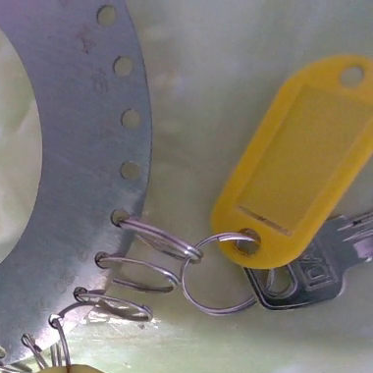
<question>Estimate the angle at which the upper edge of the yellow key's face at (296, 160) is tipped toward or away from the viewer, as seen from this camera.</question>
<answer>Toward by 3°</answer>
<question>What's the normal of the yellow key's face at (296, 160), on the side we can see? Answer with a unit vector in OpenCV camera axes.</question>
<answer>[-0.28, 0.10, -0.96]</answer>
